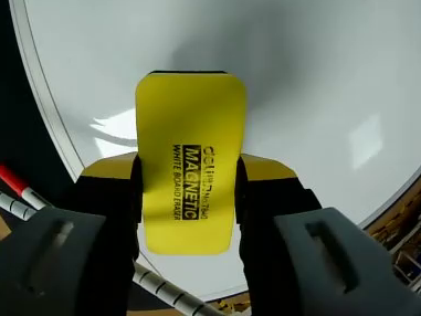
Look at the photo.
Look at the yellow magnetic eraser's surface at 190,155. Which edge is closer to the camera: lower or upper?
upper
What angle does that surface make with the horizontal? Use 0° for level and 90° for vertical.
2°
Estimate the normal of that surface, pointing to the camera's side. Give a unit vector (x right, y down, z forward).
(0.09, 0.38, -0.92)
